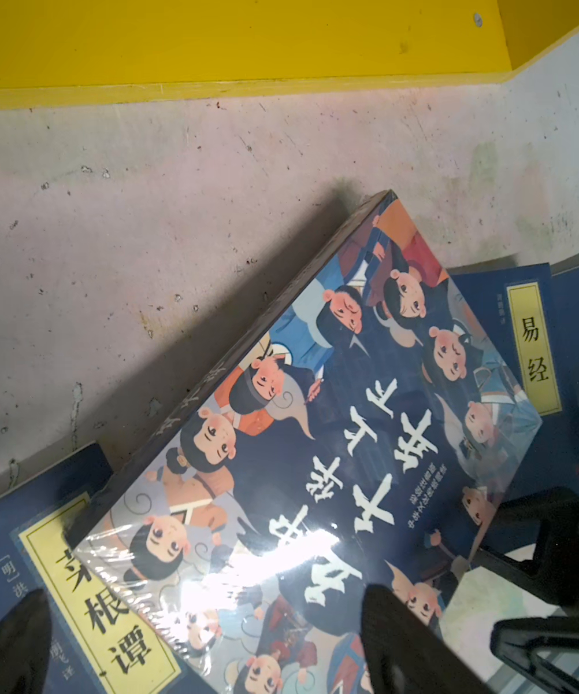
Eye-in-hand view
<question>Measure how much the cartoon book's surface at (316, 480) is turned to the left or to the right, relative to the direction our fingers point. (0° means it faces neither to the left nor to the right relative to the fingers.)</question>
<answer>25° right</answer>
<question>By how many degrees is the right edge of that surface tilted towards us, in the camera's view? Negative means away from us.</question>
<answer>-38</answer>
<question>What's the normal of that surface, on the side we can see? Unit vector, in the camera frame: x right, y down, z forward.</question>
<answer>[0.57, -0.12, -0.82]</answer>
